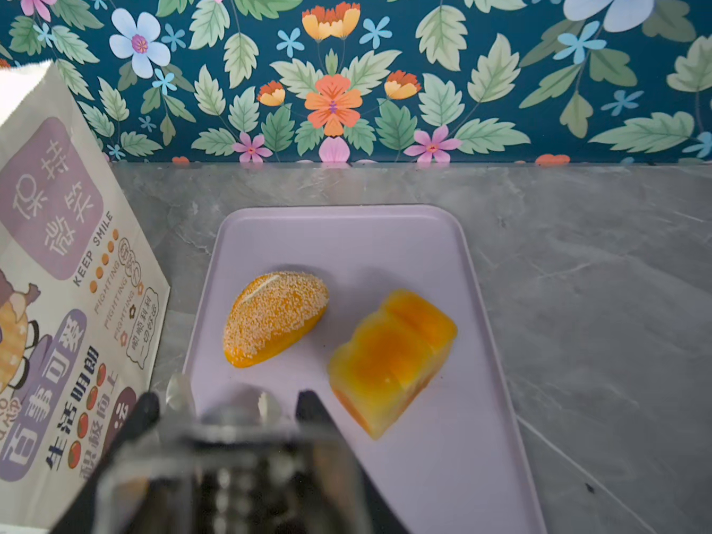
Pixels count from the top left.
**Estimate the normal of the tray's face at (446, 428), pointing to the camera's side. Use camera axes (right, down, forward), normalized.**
x=0.03, y=-0.55, z=-0.83

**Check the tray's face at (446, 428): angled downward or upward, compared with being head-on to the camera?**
upward

